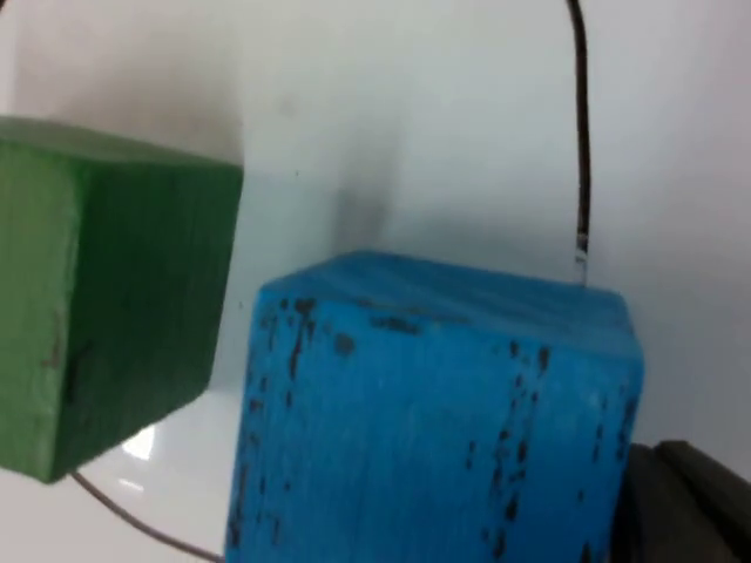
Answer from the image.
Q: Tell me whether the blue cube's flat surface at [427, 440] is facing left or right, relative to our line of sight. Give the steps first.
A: Normal (right, down, forward): (-0.21, 0.06, -0.98)
Result: Left.
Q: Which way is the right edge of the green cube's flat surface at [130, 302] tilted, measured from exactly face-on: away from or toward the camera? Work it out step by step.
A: Normal (right, down, forward): (0.94, 0.22, -0.25)
Result: Away.
